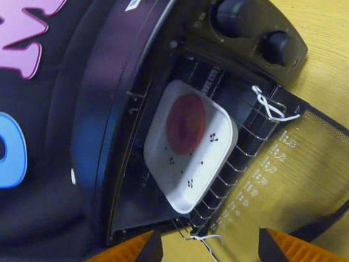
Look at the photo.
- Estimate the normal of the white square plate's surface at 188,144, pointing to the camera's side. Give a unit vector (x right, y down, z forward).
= (-0.80, -0.11, -0.59)
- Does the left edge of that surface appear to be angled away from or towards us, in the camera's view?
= Away.
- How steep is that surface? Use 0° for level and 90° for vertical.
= 3°.
